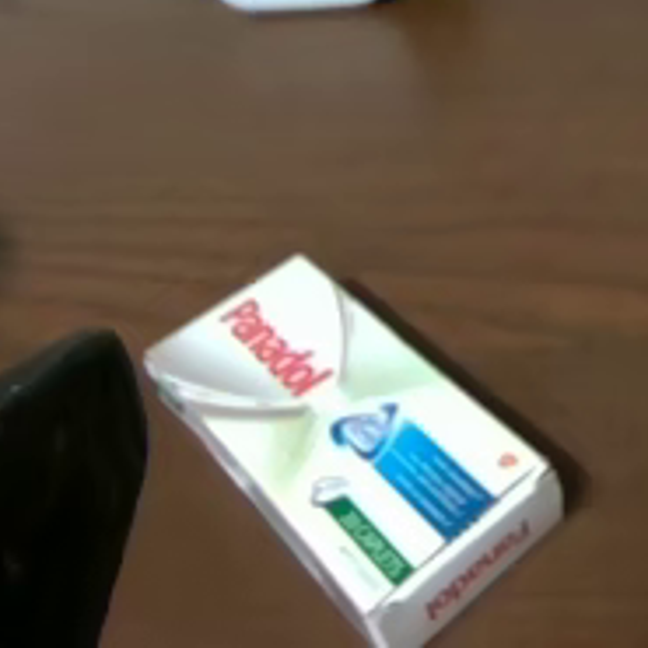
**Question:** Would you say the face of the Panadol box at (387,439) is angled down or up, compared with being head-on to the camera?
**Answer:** up

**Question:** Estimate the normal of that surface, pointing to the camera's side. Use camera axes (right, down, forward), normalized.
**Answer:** (-0.30, -0.70, -0.65)

